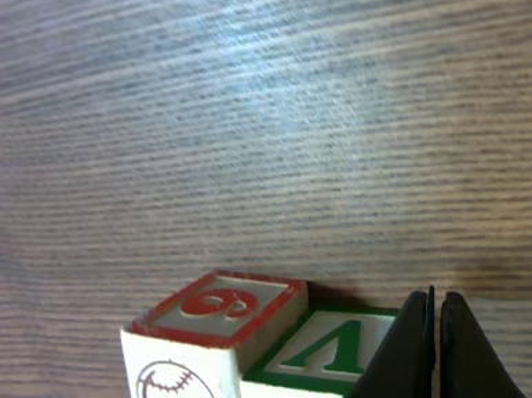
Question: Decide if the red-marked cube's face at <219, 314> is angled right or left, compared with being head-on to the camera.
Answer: left

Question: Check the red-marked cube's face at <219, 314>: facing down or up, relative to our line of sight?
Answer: up

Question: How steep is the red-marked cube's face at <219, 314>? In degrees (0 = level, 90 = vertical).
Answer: 89°

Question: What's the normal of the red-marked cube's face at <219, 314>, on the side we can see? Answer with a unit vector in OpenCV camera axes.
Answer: [-0.08, -0.96, -0.27]

